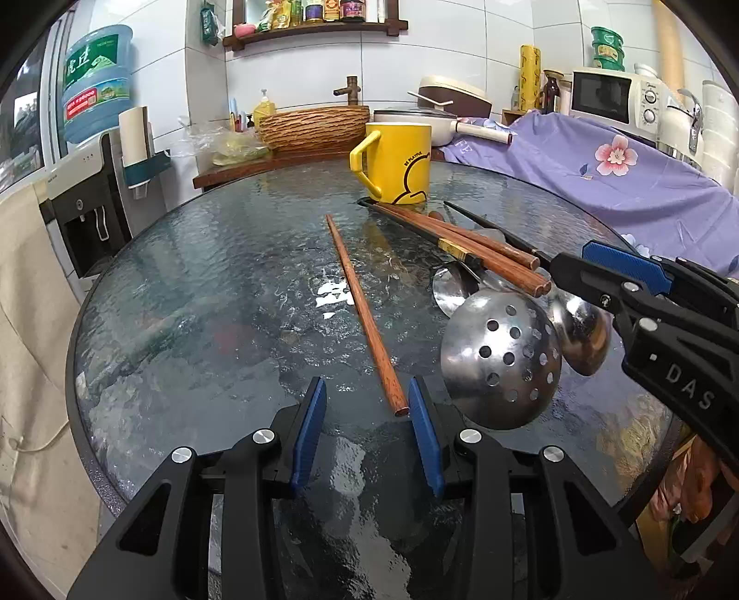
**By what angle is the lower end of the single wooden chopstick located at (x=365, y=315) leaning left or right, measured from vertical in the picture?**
Right by 20 degrees.

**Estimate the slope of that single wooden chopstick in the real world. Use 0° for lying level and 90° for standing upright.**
0 degrees.

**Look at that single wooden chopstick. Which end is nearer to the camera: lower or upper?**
Lower.

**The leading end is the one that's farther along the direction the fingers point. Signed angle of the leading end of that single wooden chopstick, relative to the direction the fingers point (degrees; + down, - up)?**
-24

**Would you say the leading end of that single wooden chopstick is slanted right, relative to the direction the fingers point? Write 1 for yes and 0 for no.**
0

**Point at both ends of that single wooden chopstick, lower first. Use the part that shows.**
(x=402, y=416) and (x=328, y=213)

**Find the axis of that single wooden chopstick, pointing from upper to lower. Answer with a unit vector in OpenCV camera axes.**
x=0.24, y=0.59, z=-0.77

